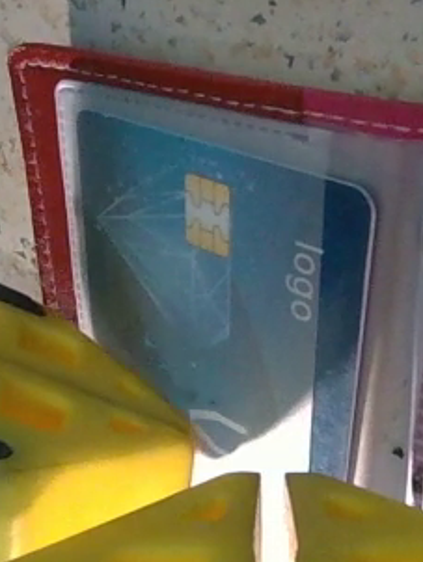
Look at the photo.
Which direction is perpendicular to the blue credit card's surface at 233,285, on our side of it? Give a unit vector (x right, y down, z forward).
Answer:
[-0.66, 0.33, -0.68]
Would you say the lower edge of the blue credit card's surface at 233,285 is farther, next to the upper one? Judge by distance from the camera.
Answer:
yes
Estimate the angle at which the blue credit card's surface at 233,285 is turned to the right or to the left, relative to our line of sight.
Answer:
42 degrees left
